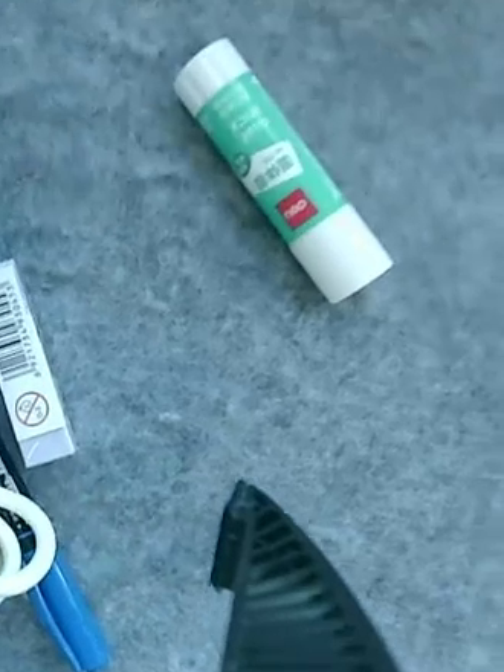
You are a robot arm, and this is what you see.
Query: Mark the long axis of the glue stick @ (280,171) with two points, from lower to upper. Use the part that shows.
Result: (360,290) and (199,51)
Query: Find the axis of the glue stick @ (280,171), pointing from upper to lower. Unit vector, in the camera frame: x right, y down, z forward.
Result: [0.54, 0.84, 0.06]
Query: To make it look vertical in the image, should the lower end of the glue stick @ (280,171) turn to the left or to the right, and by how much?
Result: Turn it to the left by 34°
